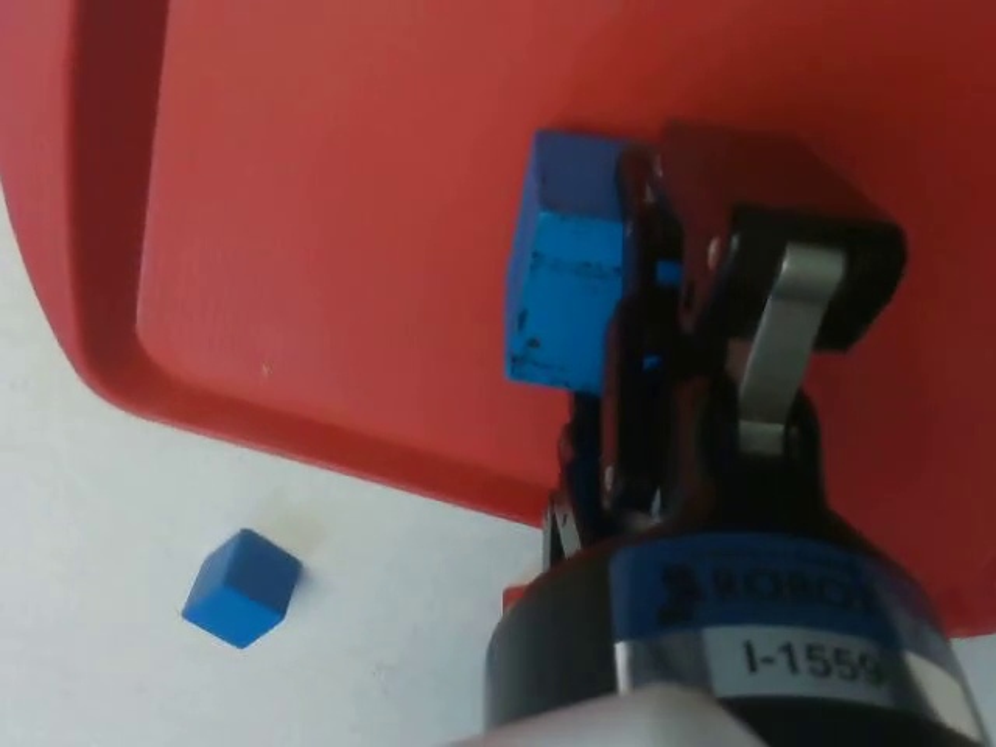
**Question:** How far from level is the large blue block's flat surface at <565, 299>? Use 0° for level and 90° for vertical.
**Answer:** 2 degrees.

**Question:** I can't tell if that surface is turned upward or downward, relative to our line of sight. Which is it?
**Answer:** Down.

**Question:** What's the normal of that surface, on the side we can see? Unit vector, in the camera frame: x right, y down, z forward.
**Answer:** [-0.10, 0.58, -0.81]

